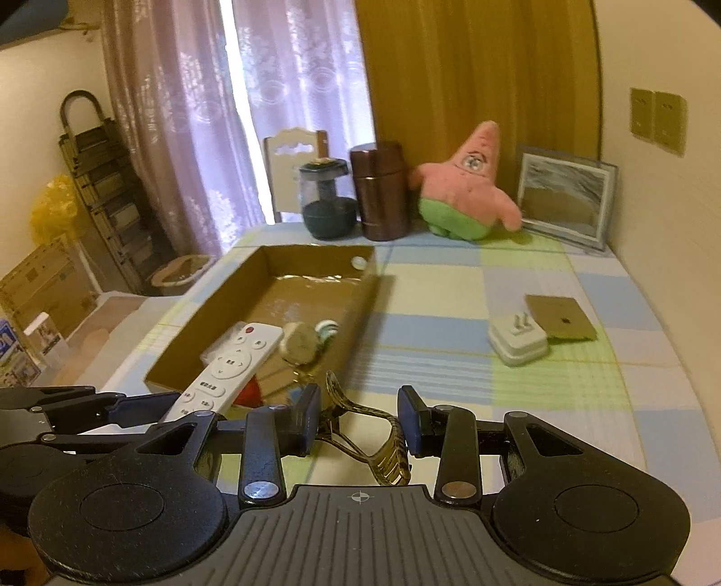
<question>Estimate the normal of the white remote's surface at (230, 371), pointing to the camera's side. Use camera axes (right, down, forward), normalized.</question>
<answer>(-0.10, -0.83, -0.55)</answer>
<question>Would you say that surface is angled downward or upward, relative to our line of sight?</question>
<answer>up</answer>
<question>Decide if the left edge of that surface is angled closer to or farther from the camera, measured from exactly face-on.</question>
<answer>farther</answer>
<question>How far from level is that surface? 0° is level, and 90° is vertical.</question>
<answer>2 deg</answer>
